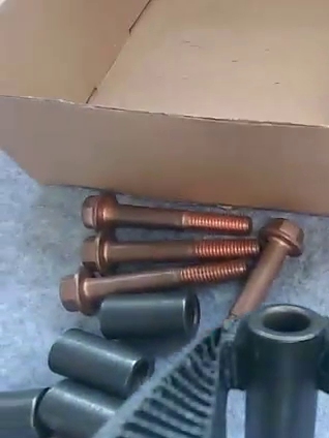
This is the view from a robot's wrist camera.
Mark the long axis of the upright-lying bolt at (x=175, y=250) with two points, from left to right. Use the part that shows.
(x=81, y=252) and (x=259, y=248)
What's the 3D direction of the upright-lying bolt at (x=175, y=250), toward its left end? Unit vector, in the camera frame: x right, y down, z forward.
(-0.95, 0.03, 0.30)
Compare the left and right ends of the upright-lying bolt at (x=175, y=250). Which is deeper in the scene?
Left
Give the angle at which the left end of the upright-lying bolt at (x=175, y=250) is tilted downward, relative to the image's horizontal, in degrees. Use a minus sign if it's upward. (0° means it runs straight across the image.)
1
